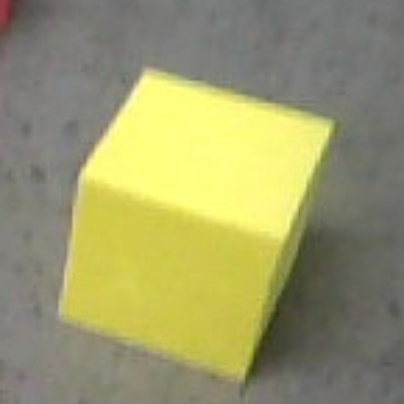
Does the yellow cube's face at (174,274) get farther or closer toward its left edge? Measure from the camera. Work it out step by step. Normal (right, down, forward): [-0.29, 0.58, -0.76]
Result: Farther
